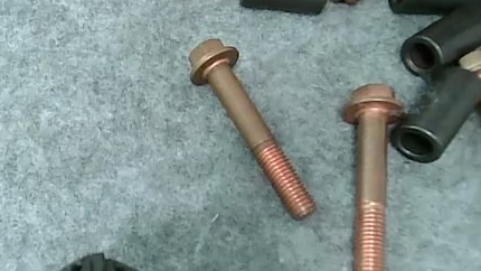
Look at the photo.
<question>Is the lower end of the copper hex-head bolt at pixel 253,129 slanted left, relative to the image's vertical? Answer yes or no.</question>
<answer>No</answer>
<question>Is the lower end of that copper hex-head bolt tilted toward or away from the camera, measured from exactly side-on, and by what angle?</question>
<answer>Toward by 17 degrees</answer>
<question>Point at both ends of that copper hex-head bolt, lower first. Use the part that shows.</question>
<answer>306,216 and 200,44</answer>
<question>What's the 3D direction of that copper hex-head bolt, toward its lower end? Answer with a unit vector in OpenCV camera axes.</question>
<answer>(0.49, 0.82, -0.28)</answer>
